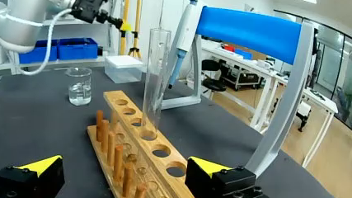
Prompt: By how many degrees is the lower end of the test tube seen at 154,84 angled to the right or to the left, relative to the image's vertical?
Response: left by 8 deg

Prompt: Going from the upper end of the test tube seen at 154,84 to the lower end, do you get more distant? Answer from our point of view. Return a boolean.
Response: true

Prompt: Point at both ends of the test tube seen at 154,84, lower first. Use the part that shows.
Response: 146,139 and 161,29

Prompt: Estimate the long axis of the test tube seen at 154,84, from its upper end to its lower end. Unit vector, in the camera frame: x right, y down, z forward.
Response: x=-0.19, y=0.85, z=0.49

